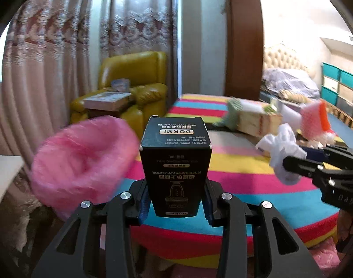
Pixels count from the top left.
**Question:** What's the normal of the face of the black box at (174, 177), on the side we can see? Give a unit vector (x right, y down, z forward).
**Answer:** (0.02, 0.54, -0.84)

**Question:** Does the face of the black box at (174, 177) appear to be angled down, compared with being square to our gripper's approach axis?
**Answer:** Yes

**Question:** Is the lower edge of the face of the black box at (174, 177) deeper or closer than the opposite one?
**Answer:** Deeper

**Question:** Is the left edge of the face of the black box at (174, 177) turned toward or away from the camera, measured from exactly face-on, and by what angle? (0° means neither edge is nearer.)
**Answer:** 0°

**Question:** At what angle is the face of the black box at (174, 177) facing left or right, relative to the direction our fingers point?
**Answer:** Right by 1°

